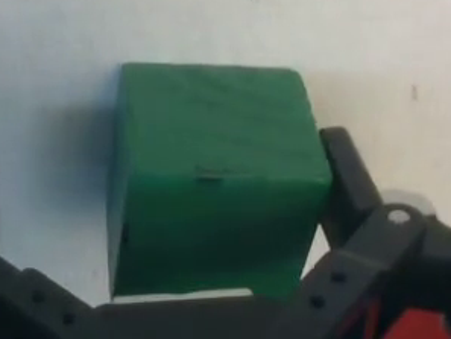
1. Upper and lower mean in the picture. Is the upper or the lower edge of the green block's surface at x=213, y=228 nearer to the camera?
upper
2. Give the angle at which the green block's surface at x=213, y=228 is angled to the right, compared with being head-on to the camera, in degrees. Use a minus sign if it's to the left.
7
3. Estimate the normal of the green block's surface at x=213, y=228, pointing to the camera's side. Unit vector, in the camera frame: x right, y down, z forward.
x=0.10, y=0.63, z=-0.77
